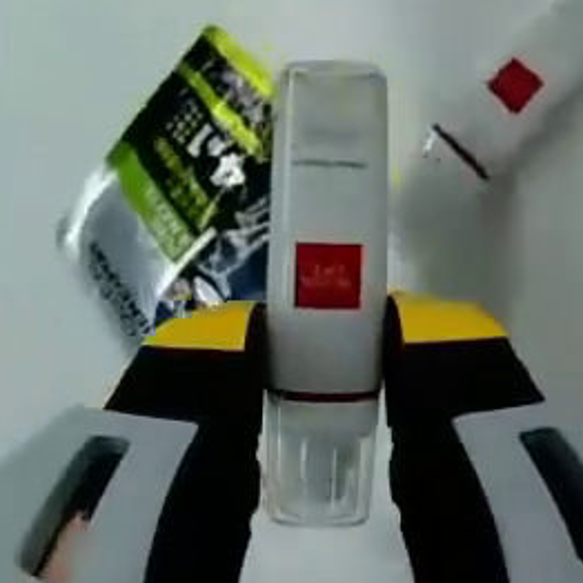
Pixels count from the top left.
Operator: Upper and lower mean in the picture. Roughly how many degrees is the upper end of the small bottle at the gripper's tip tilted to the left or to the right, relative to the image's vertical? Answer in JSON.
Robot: {"direction": "right", "degrees": 2}
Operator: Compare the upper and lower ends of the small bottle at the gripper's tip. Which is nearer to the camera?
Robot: Upper.
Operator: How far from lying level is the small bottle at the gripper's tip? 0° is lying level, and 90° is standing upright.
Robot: 2 degrees.
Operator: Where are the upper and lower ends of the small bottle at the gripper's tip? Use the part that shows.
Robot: (x=331, y=62) and (x=313, y=523)
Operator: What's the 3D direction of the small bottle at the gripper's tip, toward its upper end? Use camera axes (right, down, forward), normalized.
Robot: (0.04, -0.99, -0.13)
